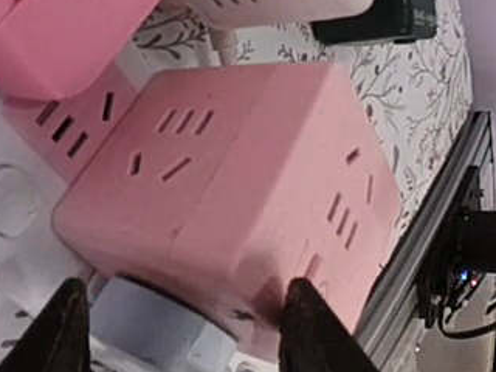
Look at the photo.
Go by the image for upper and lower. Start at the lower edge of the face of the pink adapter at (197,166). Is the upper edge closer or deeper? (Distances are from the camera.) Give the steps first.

Normal (right, down, forward): x=-0.41, y=-0.56, z=-0.72
Result: Deeper

